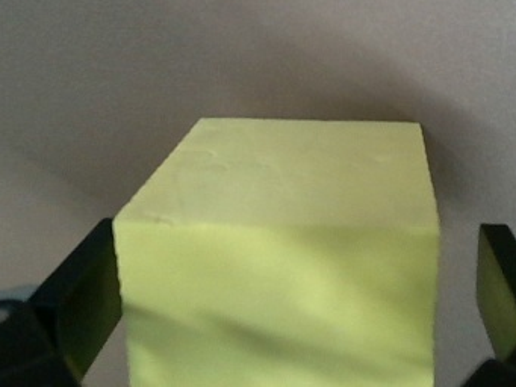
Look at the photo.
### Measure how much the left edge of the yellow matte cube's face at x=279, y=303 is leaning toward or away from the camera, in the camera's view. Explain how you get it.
Normal (right, down, forward): x=-0.20, y=0.41, z=-0.89
Result: 11° away.

